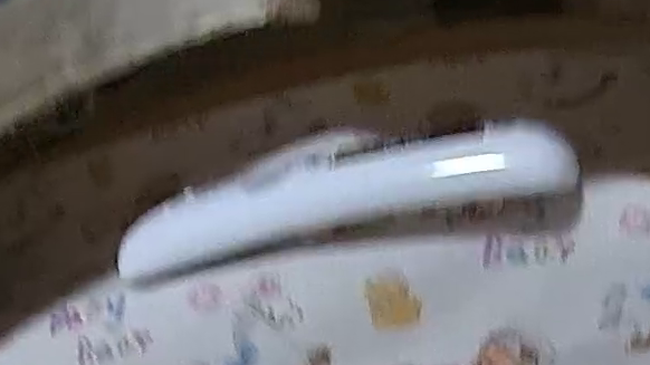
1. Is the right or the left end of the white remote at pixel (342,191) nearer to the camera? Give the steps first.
Ends: left (114,260); right (577,156)
Axis, right to left (right, down, forward): x=-0.93, y=0.23, z=0.28
Result: right
